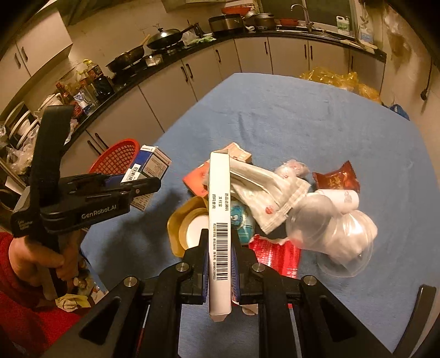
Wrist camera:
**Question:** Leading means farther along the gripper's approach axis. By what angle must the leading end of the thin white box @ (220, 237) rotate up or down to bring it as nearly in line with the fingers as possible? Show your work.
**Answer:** Ends: upper (219, 151); lower (219, 321)
Axis, lower to upper (right, down, forward): [-0.01, -0.92, 0.38]
Fingers: [-0.02, -0.20, 0.98]
Result: turn it down by 56°

